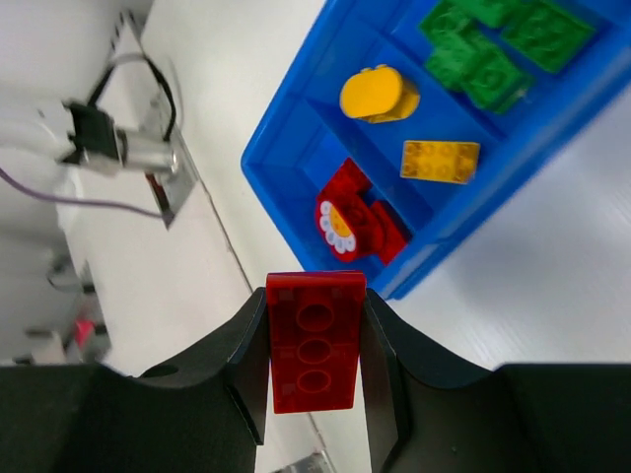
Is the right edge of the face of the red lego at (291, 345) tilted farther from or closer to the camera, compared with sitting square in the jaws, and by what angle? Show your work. Normal (right, down, forward): [0.10, 0.42, -0.90]
Line between the fingertips: [1.00, -0.01, -0.01]
Result: 6 degrees farther from the camera
